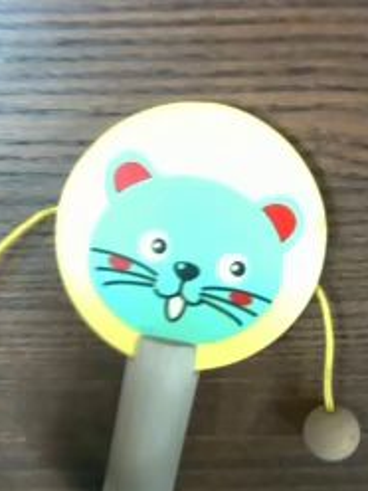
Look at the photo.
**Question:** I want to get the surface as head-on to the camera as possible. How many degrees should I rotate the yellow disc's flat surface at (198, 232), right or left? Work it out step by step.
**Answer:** Normal (right, down, forward): (-0.05, 0.17, -0.98)
Result: Turn it right by 1°

